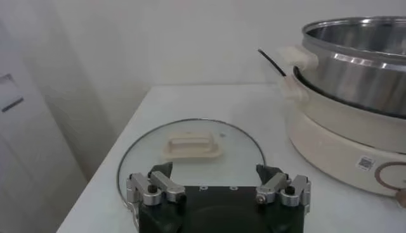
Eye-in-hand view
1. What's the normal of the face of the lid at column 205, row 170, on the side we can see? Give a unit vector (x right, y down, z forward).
[-0.02, -0.81, -0.59]
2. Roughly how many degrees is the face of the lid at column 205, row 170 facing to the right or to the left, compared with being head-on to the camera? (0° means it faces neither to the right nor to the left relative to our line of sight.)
left by 1°
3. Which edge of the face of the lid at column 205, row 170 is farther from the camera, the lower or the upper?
upper
